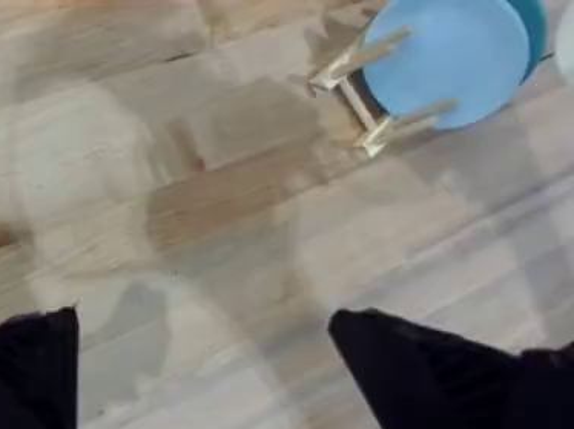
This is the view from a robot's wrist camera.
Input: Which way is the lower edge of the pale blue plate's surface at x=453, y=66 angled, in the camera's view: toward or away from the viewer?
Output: away
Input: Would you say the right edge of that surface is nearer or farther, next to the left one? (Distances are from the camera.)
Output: nearer
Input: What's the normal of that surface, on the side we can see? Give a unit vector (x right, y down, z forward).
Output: [-0.52, 0.53, -0.67]
